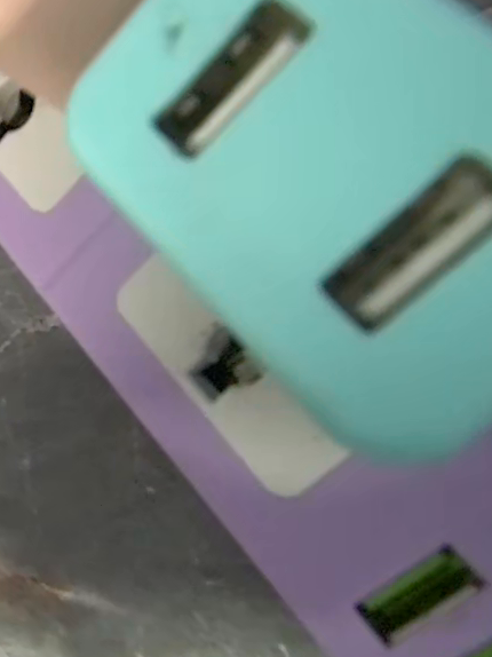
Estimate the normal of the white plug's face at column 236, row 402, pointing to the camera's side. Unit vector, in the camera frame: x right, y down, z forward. x=-0.23, y=-0.03, z=-0.97
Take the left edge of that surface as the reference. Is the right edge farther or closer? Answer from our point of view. closer
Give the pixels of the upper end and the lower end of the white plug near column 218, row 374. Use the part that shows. column 133, row 274 and column 313, row 485
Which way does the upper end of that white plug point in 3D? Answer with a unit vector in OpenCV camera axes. x=-0.64, y=-0.74, z=0.18
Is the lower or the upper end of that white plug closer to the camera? lower
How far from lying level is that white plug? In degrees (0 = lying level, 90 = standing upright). 1 degree
